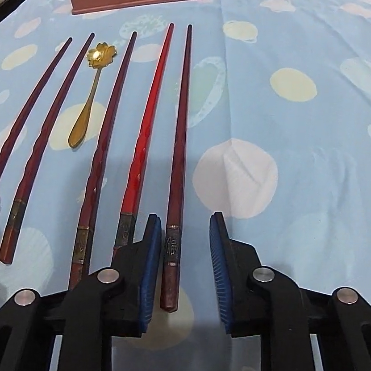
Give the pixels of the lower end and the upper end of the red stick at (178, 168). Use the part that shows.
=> (168, 312) and (190, 25)
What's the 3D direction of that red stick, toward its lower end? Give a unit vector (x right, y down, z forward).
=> (-0.05, 0.86, -0.51)
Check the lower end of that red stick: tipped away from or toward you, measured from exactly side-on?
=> Toward me.
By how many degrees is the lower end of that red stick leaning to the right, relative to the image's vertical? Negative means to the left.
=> -4
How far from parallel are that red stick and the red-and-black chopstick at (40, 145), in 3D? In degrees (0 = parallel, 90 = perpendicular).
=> 2 deg.
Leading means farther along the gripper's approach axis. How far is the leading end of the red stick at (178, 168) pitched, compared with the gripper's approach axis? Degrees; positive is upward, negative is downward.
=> 38
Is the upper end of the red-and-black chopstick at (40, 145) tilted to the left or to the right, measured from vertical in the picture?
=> To the right.
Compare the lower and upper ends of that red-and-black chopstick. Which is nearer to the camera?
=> The lower end.
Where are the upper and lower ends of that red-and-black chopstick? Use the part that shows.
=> (93, 33) and (4, 263)
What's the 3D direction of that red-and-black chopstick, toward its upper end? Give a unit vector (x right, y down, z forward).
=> (0.01, -0.86, 0.51)
